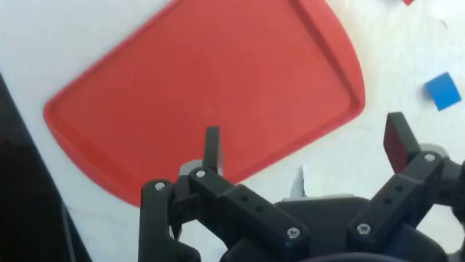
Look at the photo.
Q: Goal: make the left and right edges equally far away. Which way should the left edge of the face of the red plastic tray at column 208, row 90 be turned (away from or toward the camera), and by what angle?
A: turn it toward the camera by 2°
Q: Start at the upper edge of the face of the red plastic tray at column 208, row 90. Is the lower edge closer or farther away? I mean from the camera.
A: farther away
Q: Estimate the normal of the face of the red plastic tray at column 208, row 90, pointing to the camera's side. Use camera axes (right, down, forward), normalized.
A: [0.00, 0.60, -0.80]
